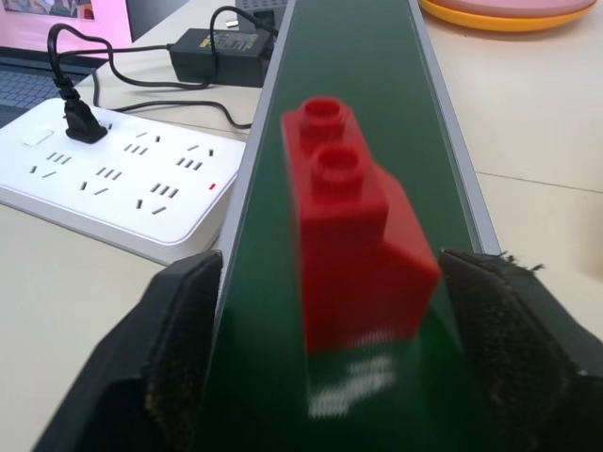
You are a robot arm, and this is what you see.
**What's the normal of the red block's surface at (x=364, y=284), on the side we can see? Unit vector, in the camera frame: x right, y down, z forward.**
(0.11, 0.60, -0.79)

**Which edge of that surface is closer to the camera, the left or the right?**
Left

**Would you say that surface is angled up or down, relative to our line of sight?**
Down

